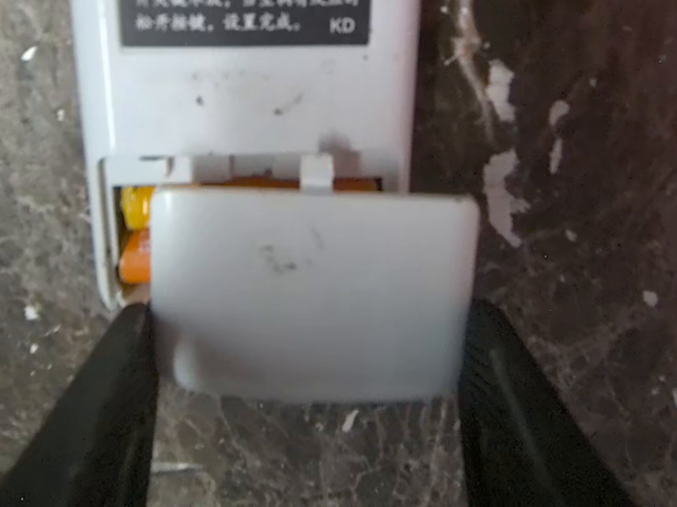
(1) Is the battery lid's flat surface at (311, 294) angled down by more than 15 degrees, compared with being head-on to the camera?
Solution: yes
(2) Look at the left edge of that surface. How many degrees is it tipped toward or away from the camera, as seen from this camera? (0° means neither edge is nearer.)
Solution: toward by 1 degree
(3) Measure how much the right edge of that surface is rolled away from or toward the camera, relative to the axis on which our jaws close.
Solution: 0 degrees
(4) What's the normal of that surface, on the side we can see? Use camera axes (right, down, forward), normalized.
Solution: x=0.06, y=0.54, z=-0.84
